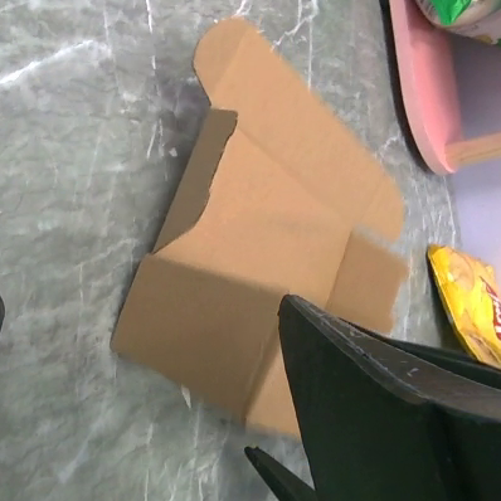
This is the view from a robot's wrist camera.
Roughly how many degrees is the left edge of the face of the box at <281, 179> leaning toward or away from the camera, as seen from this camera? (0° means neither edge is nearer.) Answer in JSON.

{"direction": "toward", "degrees": 50}

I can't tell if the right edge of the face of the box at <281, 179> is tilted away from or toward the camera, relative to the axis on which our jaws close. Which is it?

Away.

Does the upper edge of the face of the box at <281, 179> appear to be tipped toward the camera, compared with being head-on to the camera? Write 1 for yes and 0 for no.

1

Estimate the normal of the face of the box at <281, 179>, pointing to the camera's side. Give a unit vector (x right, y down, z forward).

(0.72, 0.21, -0.67)

